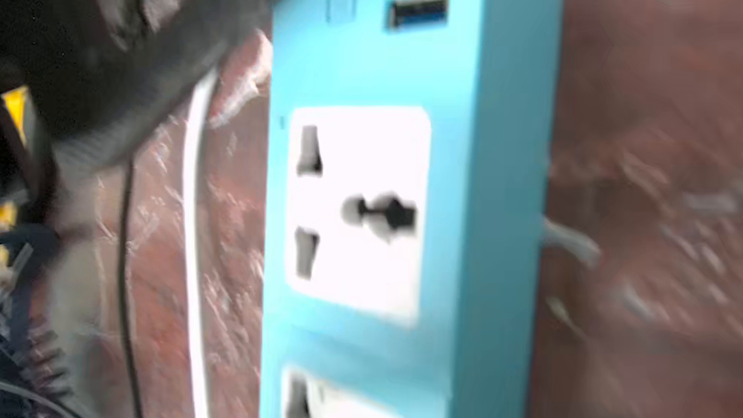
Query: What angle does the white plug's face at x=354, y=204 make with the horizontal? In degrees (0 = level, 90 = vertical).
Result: 3 degrees
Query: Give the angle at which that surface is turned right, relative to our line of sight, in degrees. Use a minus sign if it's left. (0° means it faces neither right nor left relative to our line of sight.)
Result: -39
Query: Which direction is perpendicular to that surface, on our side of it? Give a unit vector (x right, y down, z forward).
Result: [-0.60, 0.03, -0.80]
